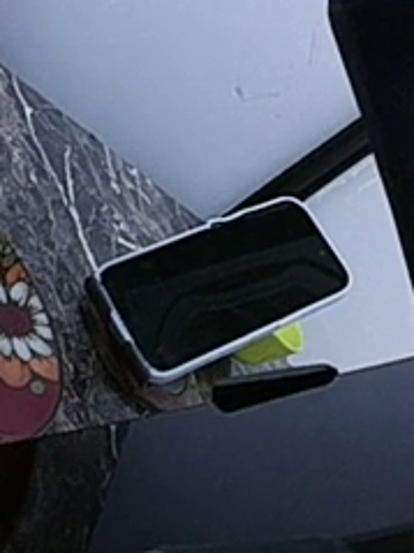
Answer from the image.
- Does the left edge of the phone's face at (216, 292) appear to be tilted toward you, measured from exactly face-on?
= yes
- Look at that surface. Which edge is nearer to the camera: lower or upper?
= lower
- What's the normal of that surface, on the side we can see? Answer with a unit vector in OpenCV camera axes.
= (0.26, -0.47, -0.85)
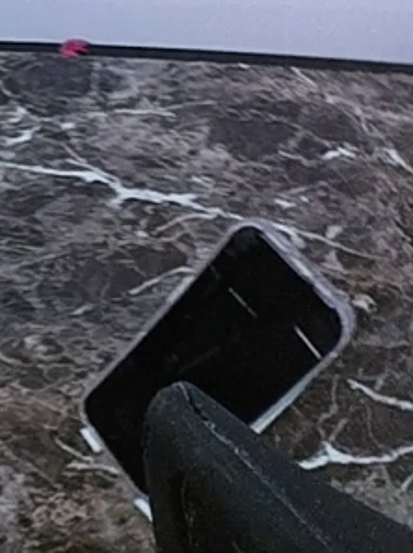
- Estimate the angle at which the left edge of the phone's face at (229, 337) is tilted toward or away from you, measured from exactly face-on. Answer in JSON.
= {"direction": "away", "degrees": 26}
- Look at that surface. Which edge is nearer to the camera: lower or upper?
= upper
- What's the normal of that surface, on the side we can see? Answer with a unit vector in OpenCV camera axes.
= (-0.45, 0.19, -0.87)
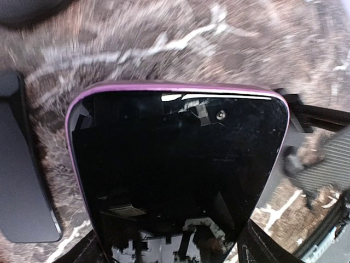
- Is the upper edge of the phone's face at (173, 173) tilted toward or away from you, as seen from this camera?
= toward
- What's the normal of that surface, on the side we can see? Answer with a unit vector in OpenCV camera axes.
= (0.18, 0.40, -0.90)
